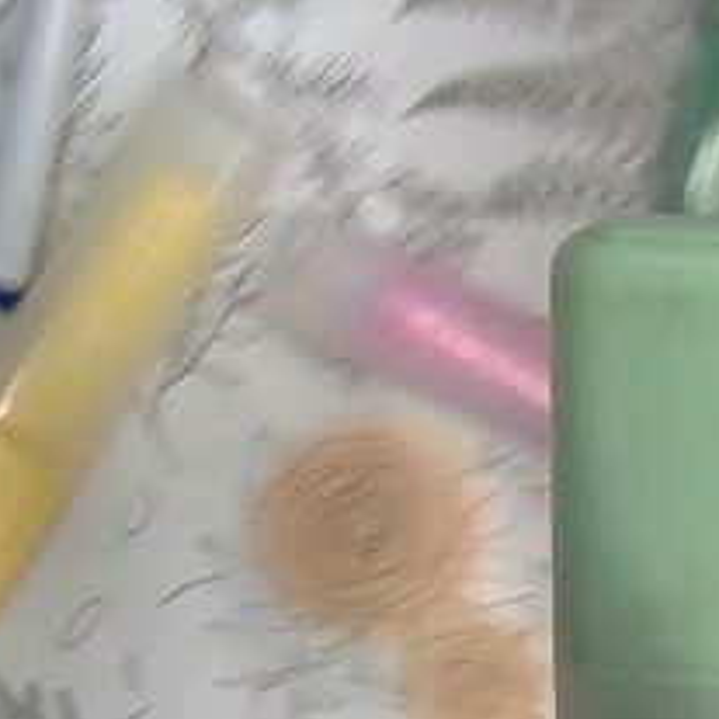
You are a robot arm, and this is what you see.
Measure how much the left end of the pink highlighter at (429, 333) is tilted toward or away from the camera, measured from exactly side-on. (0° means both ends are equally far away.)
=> 6° toward.
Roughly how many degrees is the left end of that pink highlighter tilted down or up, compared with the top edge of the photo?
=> 25° up.
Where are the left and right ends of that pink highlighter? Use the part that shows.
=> (280, 263) and (571, 400)
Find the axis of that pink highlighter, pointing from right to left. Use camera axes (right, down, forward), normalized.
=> [-0.91, -0.40, -0.07]
